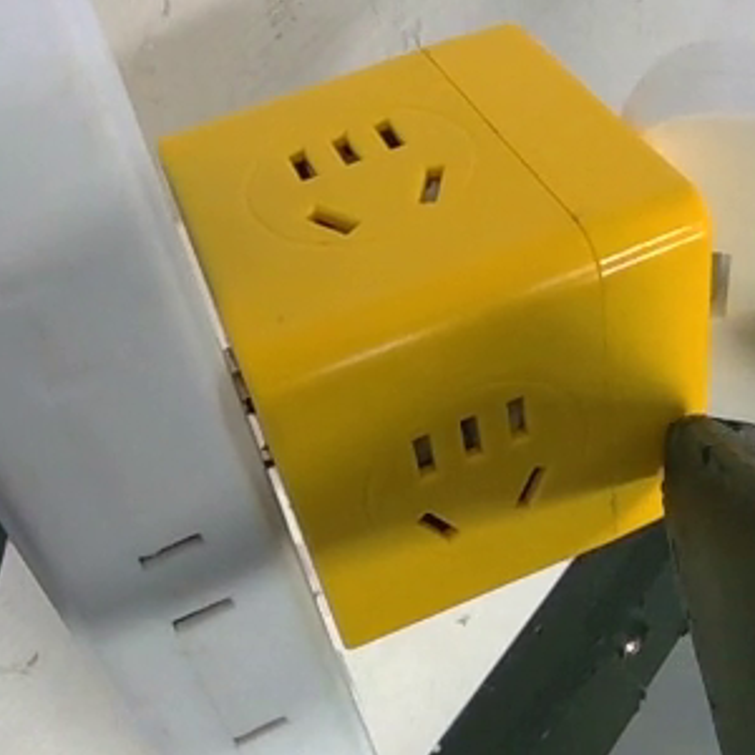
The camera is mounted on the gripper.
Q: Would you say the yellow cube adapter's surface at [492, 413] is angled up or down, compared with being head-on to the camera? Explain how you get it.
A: Normal (right, down, forward): x=0.30, y=0.61, z=-0.73
Result: Down
